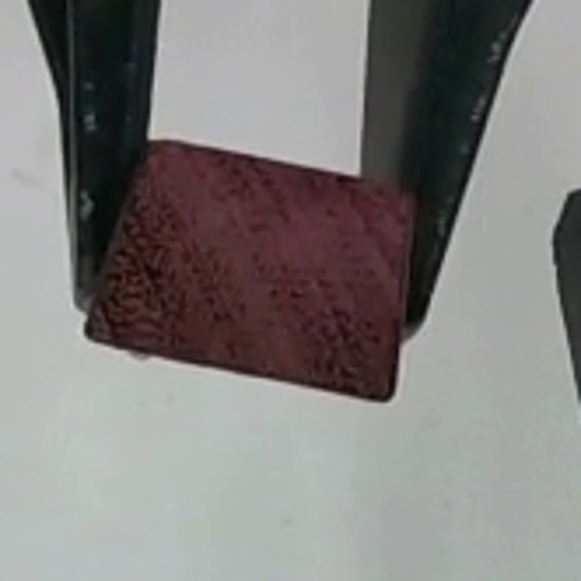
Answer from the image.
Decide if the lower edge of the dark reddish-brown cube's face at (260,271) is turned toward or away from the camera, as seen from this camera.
toward the camera
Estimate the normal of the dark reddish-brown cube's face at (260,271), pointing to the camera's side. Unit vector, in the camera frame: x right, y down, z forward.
(0.13, -0.60, -0.79)
